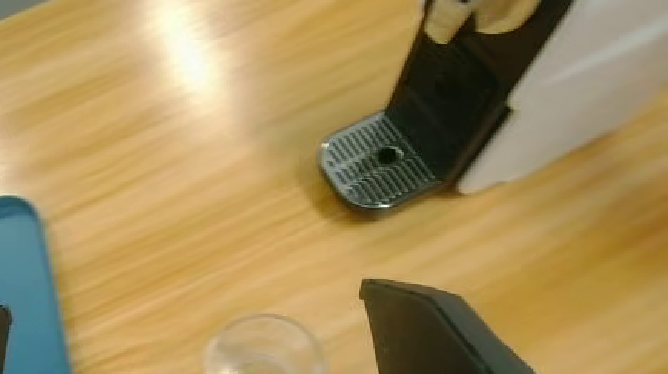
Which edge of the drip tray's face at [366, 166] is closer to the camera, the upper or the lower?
lower

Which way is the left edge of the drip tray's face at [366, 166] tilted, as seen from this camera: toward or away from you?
toward

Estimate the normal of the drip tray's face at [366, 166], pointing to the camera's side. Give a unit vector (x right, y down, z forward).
x=0.18, y=-0.55, z=-0.82

